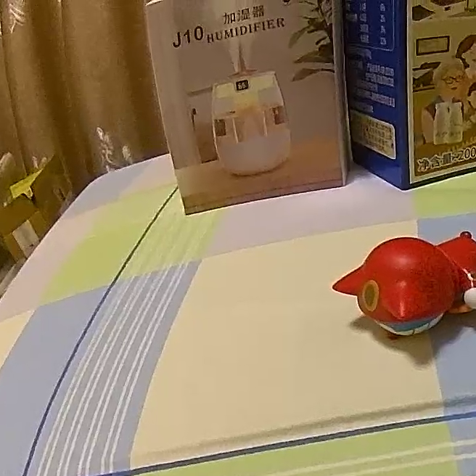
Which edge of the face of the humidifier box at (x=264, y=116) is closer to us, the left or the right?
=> right
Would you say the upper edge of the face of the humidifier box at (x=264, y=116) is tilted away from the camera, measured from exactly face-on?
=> no
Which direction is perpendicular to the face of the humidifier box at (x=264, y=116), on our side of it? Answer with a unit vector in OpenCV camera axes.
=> x=-0.18, y=0.47, z=-0.86
